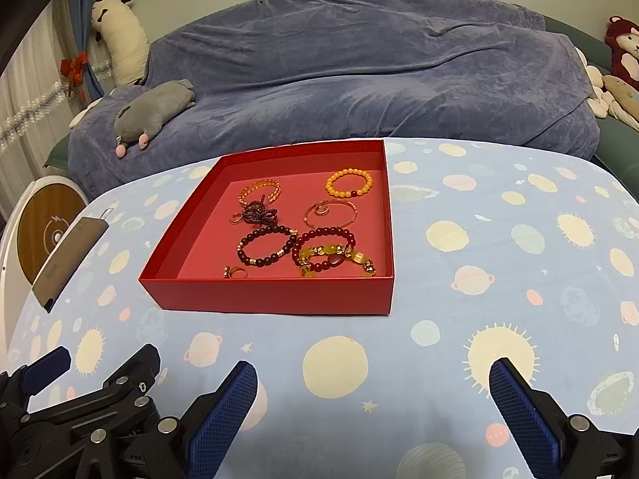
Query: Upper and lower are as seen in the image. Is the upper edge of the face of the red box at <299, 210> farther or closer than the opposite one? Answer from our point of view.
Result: Farther
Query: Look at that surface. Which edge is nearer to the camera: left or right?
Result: The right edge
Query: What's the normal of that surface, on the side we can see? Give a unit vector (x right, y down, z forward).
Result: [-0.15, -0.72, -0.68]
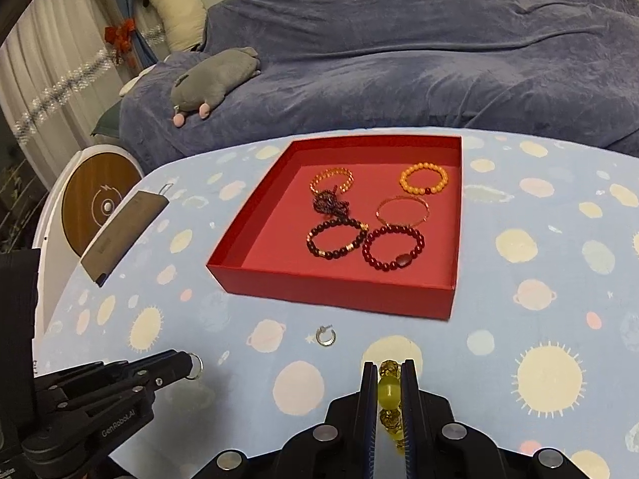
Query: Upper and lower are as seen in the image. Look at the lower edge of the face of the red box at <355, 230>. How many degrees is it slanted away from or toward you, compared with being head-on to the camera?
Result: 45 degrees toward me
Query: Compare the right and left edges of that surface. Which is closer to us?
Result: The right edge
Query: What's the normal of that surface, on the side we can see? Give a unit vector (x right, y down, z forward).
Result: [-0.27, -0.67, -0.69]
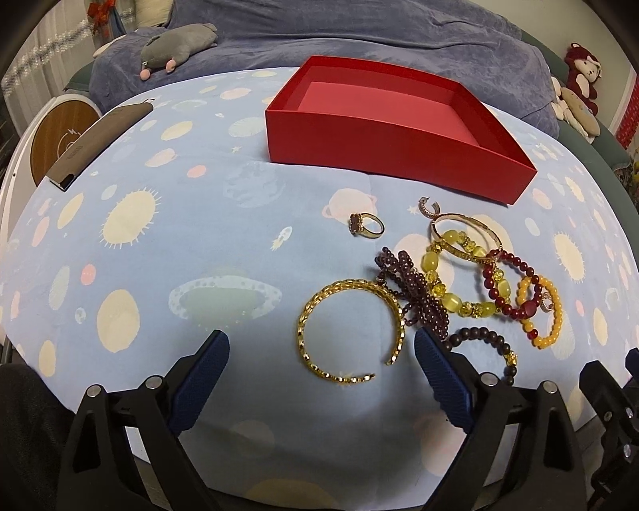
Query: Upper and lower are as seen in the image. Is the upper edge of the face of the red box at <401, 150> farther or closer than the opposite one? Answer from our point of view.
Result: Closer
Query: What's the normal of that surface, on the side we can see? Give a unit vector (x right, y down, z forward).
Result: [-0.12, 0.85, -0.52]
